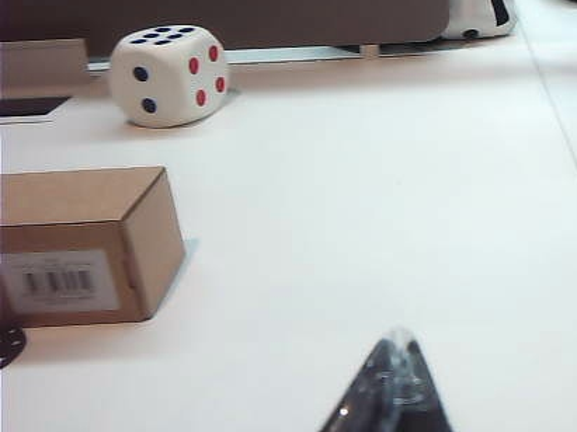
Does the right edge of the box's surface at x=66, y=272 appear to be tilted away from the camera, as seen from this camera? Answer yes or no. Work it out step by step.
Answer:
Normal (right, down, forward): x=-0.20, y=0.50, z=-0.84
Result: no
